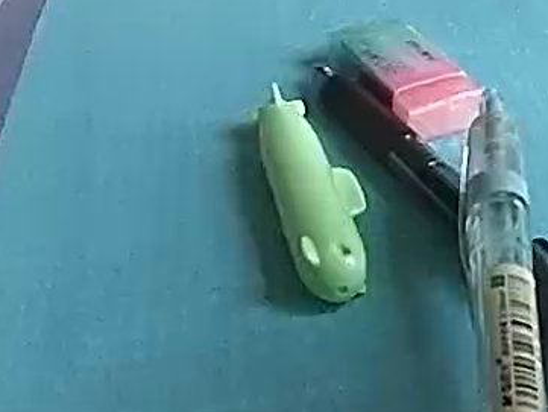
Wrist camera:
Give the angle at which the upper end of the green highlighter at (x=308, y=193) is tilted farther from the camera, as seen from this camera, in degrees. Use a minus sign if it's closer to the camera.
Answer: 51
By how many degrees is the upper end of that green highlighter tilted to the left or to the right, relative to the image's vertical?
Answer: 21° left
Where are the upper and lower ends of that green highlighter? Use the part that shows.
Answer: (x=268, y=86) and (x=349, y=300)
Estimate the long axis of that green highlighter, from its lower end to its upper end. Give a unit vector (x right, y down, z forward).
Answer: [-0.21, -0.60, 0.77]
